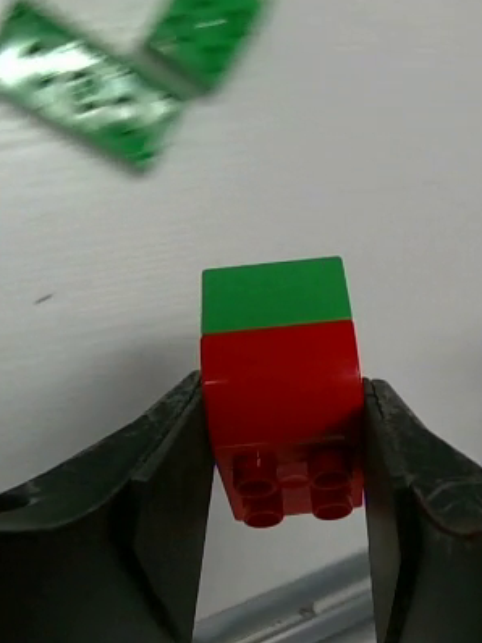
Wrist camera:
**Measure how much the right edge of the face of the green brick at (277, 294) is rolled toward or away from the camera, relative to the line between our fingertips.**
1 degree toward the camera

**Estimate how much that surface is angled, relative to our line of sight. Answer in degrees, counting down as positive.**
-42

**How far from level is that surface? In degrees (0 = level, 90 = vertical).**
51 degrees

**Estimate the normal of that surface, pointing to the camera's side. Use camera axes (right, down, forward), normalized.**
[-0.10, -0.63, -0.77]

